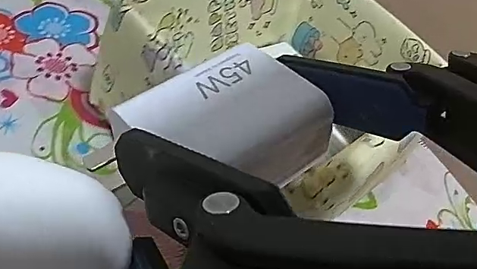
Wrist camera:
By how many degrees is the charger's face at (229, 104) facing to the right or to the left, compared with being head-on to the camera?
right by 7 deg
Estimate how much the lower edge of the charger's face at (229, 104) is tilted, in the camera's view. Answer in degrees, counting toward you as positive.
41
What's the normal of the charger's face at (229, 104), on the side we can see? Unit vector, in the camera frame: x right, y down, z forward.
x=0.12, y=-0.61, z=-0.79
